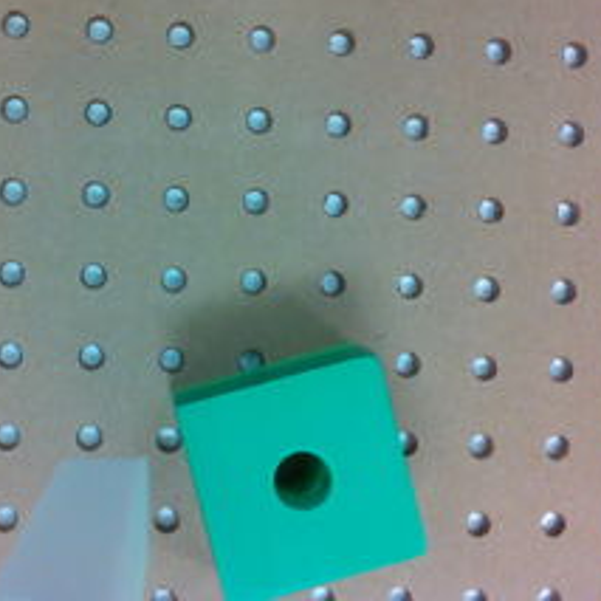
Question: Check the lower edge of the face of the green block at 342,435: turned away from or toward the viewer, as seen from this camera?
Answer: Away

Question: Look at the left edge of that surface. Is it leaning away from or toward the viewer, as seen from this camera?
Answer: Toward

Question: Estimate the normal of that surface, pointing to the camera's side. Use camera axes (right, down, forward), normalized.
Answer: x=0.20, y=0.08, z=-0.98

